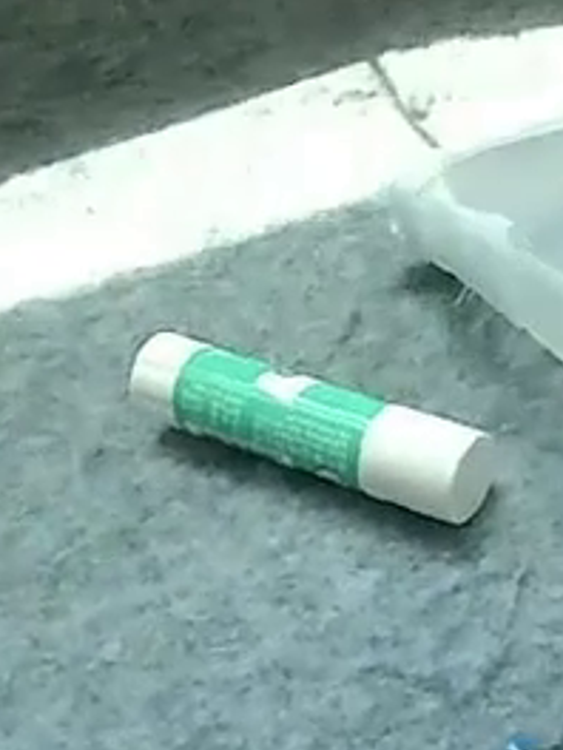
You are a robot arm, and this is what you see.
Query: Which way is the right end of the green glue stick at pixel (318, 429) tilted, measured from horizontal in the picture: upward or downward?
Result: Downward
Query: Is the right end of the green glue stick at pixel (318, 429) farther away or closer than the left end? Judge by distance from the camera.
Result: Closer
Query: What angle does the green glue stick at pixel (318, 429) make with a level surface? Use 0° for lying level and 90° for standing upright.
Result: 1 degree
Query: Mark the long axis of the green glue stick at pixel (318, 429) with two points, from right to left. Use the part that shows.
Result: (491, 488) and (132, 365)
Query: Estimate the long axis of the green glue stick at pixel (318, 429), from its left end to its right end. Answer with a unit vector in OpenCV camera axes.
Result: [0.80, 0.25, -0.55]
